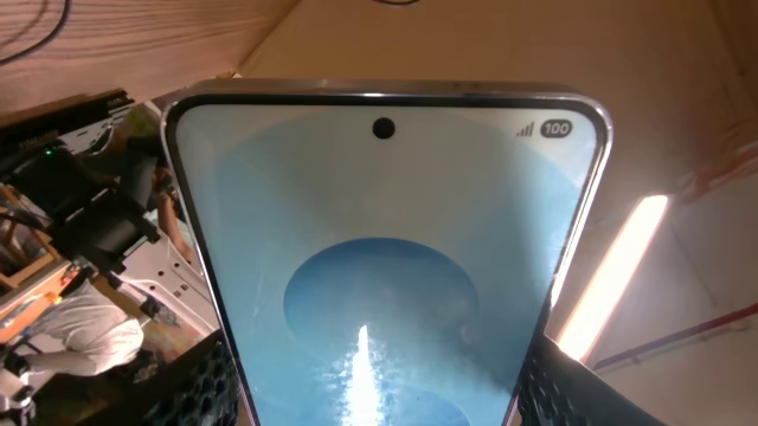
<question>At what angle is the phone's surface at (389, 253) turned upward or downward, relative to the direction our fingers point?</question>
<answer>down by 4 degrees</answer>
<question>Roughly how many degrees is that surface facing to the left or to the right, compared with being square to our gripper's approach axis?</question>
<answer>left by 2 degrees</answer>
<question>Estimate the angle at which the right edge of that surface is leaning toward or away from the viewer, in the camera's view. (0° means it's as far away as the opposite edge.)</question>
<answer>toward by 1 degree</answer>
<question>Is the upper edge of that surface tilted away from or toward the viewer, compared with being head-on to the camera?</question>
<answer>toward</answer>
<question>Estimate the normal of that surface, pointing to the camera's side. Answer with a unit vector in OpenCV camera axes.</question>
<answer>(-0.04, 0.49, -0.87)</answer>
